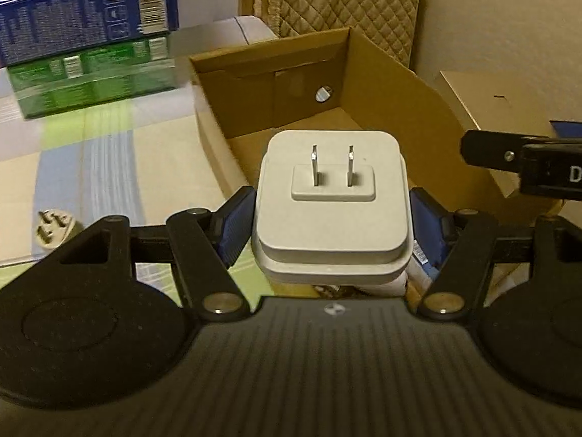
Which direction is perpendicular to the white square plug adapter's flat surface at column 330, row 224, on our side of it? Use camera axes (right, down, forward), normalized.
(-0.10, -0.49, -0.87)

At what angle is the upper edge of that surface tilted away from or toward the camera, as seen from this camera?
Away from the camera by 28°

